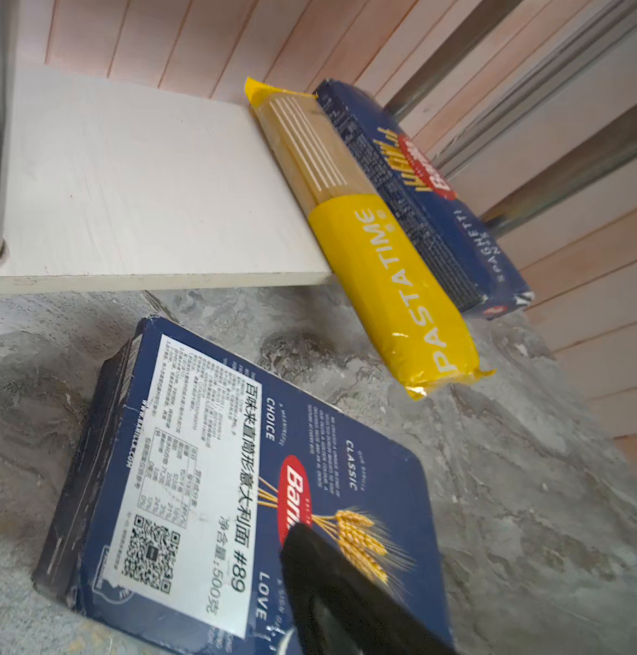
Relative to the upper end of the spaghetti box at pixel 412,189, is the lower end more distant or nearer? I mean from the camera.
Nearer.
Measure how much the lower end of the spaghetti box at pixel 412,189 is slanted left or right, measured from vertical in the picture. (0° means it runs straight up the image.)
36° right.
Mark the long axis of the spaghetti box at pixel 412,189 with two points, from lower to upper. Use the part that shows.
504,314 and 329,76
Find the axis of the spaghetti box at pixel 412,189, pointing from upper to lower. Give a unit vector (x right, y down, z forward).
x=0.41, y=0.87, z=-0.26
